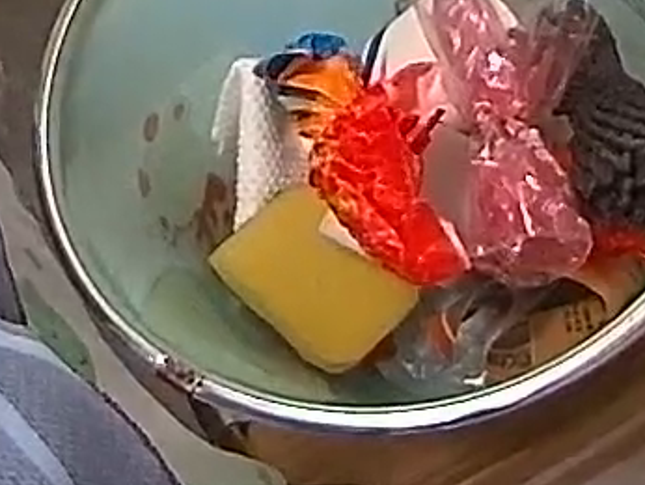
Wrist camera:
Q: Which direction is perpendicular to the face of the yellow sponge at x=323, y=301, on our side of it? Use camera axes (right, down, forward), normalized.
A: (0.01, 0.25, -0.97)
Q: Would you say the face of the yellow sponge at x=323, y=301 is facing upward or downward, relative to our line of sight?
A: Downward.
